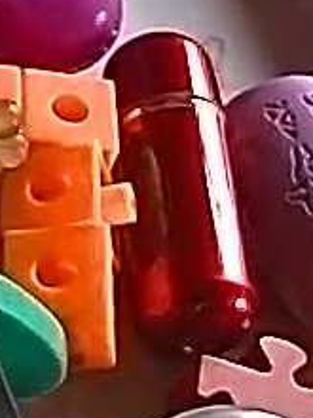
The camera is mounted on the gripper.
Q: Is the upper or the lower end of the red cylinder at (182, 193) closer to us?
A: the lower end
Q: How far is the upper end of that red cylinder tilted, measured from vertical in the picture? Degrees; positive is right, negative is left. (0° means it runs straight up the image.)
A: -5
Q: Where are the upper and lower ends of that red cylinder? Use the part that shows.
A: (165, 29) and (193, 357)
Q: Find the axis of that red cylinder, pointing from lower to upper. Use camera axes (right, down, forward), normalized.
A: x=-0.07, y=-0.84, z=0.54
